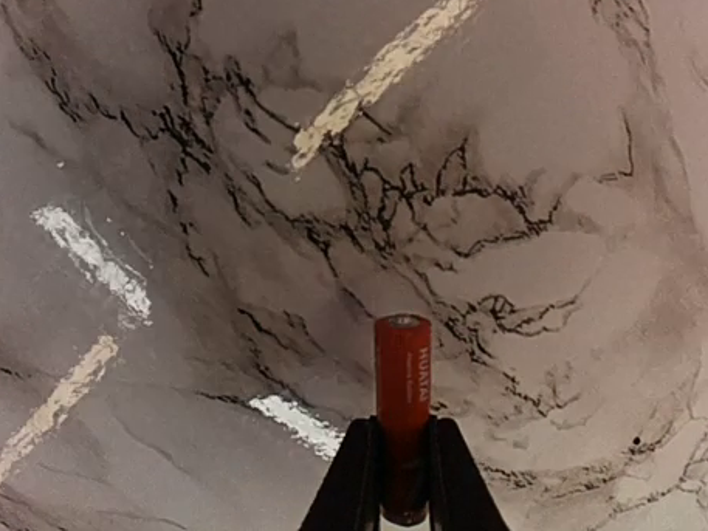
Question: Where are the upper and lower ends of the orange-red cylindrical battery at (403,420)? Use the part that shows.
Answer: (401,314) and (405,525)

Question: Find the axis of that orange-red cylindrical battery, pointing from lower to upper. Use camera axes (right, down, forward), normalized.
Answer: [-0.02, -0.99, -0.15]

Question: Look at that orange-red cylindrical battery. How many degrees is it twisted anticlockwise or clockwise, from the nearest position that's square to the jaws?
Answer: 0 degrees

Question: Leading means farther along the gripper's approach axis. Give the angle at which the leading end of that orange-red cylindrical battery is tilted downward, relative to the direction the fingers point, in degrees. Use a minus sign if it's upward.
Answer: -65

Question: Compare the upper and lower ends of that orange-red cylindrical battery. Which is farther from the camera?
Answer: Lower

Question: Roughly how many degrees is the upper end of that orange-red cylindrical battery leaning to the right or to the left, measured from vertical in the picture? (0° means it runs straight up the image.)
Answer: Left by 1 degree

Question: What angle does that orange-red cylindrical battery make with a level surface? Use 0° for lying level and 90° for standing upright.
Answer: 11 degrees

